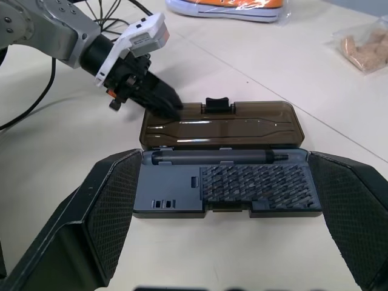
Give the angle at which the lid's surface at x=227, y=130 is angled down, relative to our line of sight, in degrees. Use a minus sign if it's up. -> -45
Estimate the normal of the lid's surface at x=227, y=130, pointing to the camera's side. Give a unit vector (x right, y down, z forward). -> [-0.02, -0.66, -0.75]
